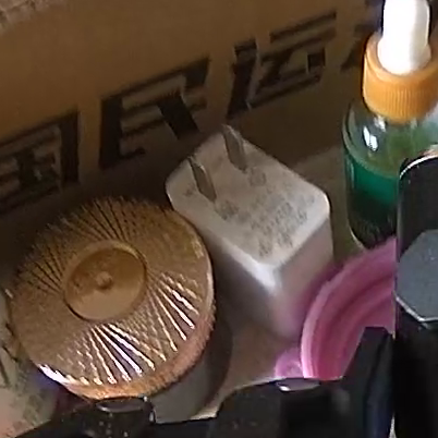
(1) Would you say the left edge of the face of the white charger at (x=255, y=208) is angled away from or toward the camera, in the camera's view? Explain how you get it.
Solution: Normal (right, down, forward): (-0.16, -0.49, -0.86)
Result: away from the camera
